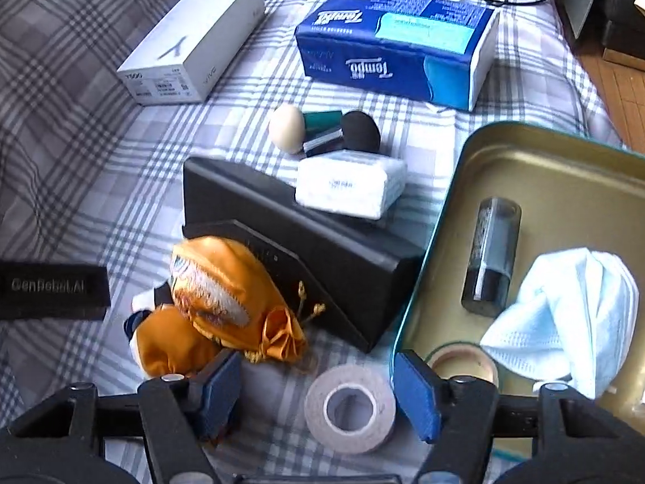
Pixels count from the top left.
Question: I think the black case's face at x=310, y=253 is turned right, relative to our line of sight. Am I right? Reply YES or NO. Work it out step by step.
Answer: Normal (right, down, forward): (-0.58, 0.33, -0.75)
Result: NO

